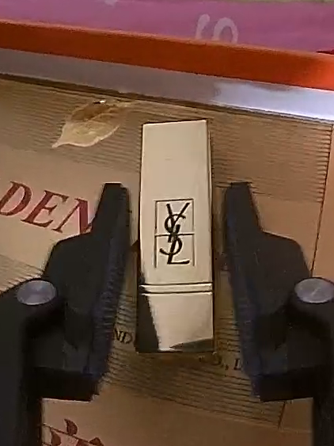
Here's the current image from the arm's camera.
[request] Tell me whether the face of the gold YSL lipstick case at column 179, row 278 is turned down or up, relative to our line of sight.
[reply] up
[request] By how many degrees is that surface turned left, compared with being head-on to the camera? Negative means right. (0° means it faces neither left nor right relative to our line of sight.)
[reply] 8
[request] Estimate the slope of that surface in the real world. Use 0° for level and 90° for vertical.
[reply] 1°
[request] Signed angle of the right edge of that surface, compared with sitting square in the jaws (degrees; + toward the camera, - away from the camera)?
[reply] 8
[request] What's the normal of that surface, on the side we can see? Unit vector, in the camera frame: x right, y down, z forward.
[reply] [-0.16, -0.25, -0.95]
